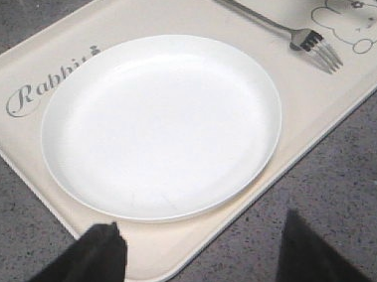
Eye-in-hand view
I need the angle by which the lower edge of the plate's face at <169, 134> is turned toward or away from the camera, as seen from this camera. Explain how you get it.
Normal (right, down, forward): x=-0.09, y=-0.61, z=-0.79
Result: toward the camera by 39°
